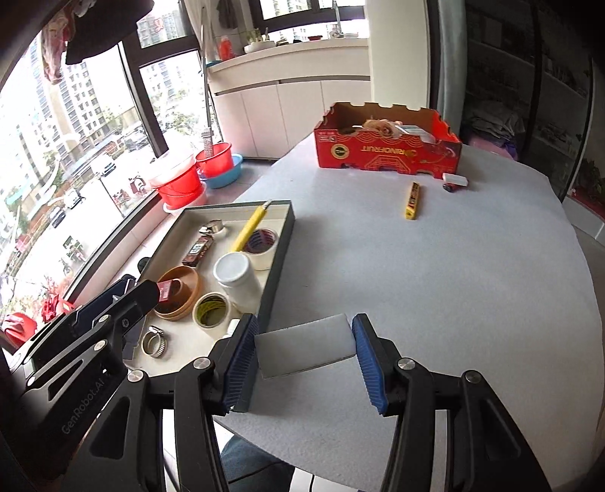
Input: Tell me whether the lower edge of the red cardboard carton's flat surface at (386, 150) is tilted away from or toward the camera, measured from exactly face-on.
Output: away from the camera
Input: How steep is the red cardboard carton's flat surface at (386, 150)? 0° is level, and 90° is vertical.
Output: 88 degrees
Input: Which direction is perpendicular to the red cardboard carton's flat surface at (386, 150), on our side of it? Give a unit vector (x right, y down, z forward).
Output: x=-0.26, y=0.75, z=-0.60
